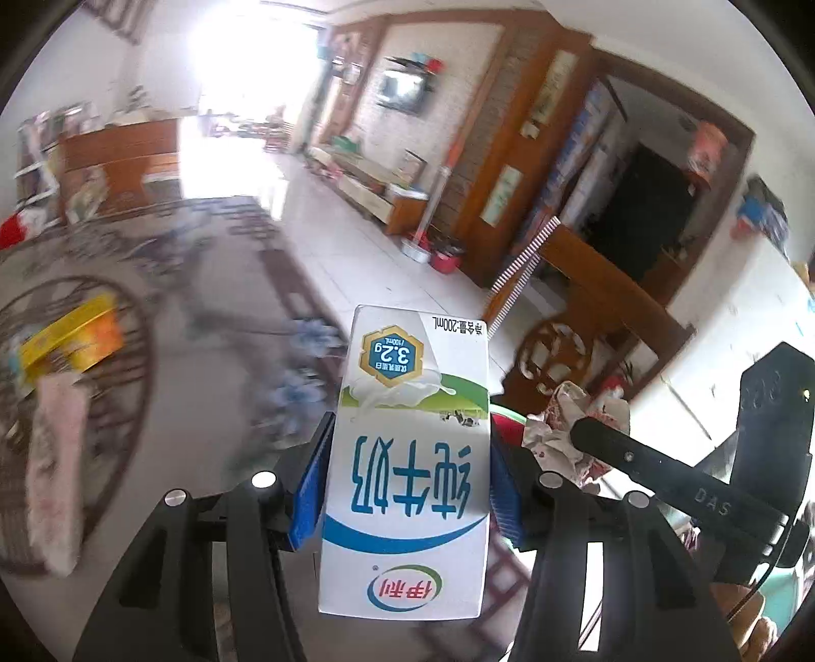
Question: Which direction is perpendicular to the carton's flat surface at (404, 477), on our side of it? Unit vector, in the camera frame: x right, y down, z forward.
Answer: (0.11, -0.50, -0.86)

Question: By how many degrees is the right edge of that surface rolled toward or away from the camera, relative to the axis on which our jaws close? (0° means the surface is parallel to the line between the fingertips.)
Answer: 5° away from the camera

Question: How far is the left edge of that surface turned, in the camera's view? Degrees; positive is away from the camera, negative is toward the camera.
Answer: -6

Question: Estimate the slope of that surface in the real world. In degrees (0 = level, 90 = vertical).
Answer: 23°

